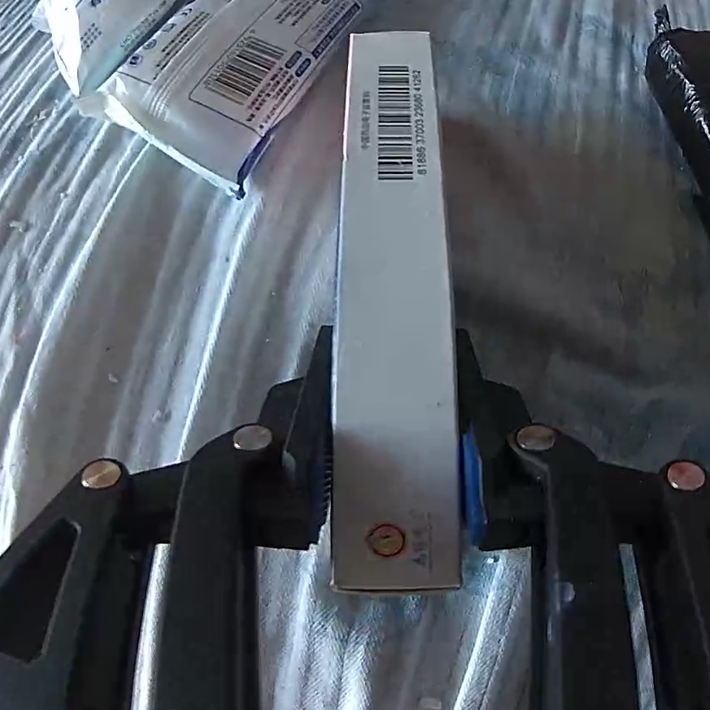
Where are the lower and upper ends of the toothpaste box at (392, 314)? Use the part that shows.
(393, 593) and (390, 32)
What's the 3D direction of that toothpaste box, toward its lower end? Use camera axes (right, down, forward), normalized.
(-0.02, 0.97, -0.24)
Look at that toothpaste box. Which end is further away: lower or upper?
the upper end
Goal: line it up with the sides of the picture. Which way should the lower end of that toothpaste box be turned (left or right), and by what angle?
0 deg
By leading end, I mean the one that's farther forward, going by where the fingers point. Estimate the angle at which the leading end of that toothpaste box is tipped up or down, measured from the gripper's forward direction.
up by 45 deg
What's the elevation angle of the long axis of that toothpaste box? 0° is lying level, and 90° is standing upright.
1 deg
